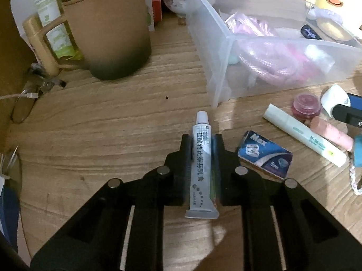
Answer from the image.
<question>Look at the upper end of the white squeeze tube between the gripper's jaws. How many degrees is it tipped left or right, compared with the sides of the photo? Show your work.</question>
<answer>Ends: upper <202, 111>; lower <200, 218>
Result: 1° right</answer>
